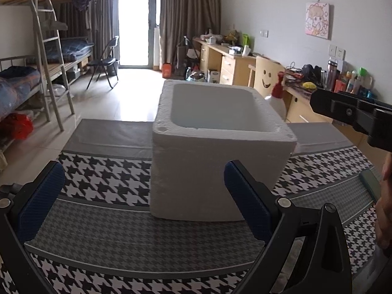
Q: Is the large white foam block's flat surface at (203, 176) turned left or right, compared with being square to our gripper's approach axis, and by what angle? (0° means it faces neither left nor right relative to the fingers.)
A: left by 11 deg
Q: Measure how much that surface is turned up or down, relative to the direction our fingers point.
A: down by 10 deg
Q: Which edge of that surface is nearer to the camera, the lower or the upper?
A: the upper edge
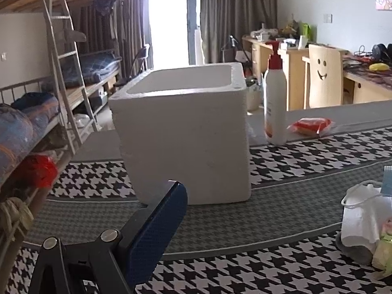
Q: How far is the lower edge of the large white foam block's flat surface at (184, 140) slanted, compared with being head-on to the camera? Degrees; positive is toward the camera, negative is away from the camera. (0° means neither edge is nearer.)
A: -28
